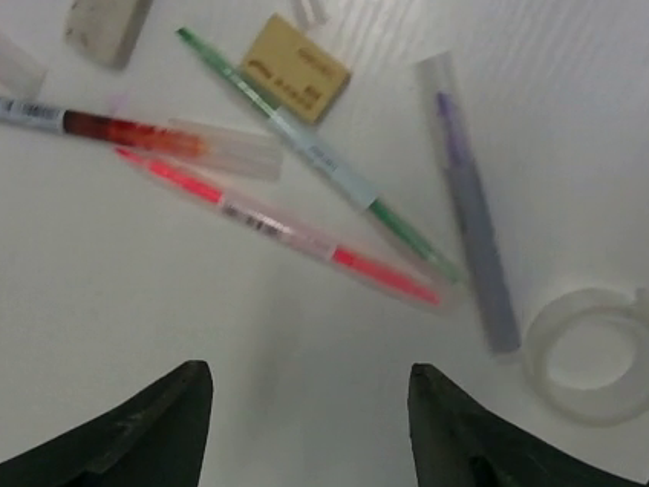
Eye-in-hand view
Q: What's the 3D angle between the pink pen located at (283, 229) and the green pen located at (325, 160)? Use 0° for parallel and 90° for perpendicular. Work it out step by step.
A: Ends: right (439, 304); left (116, 149)
Axis, left to right (right, down, forward): [0.90, 0.43, 0.00]
Other ends: right (458, 281); left (180, 29)
Other axis, left to right: [0.75, 0.66, 0.08]
Result: 16 degrees
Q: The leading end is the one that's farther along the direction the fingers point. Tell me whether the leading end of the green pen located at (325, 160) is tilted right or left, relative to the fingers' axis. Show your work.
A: Ends: left (180, 29); right (458, 281)
Axis, right to left (right, down, forward): [-0.75, -0.66, -0.08]
Fingers: [0.01, -0.70, 0.71]
Result: left
